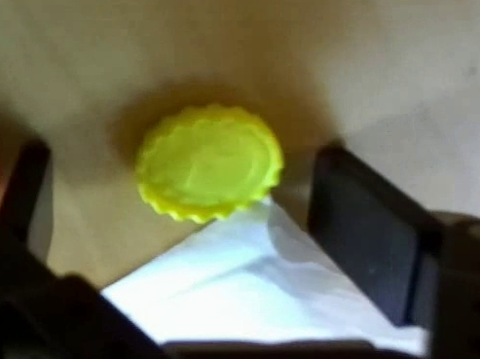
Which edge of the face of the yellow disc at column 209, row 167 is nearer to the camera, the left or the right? Left.
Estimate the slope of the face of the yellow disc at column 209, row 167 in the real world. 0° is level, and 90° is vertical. 8 degrees.
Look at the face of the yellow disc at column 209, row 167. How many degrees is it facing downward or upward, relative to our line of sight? Down by 37 degrees.
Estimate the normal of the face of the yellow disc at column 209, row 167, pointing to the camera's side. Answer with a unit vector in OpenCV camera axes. (0.16, 0.61, -0.77)
